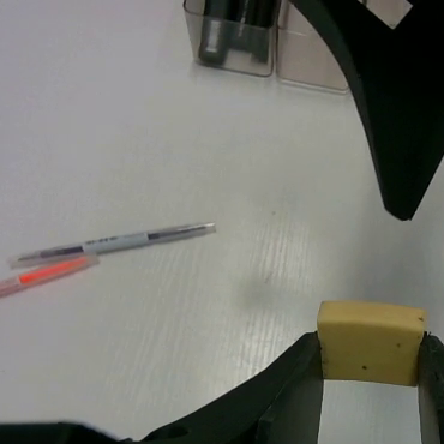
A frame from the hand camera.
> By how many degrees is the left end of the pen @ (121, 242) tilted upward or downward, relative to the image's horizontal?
10 deg down
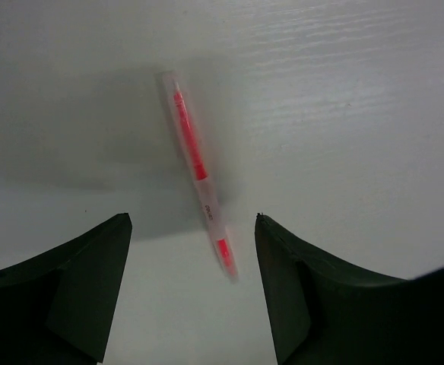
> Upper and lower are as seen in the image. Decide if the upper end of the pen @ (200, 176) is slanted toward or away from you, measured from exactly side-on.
toward
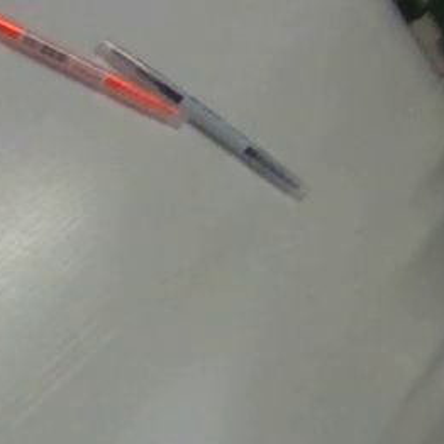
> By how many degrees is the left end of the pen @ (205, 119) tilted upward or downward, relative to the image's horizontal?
37 deg up
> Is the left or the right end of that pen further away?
right
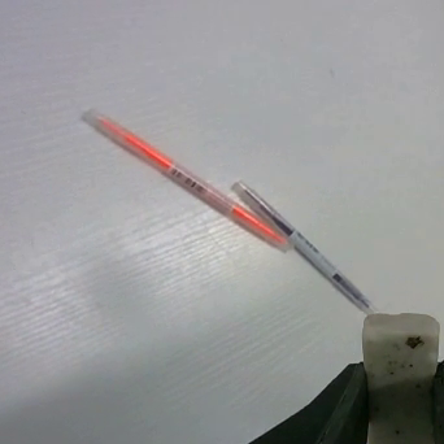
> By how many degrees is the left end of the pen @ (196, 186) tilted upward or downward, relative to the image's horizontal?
34 deg up
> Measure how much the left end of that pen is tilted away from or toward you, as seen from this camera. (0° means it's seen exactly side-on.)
8 deg toward
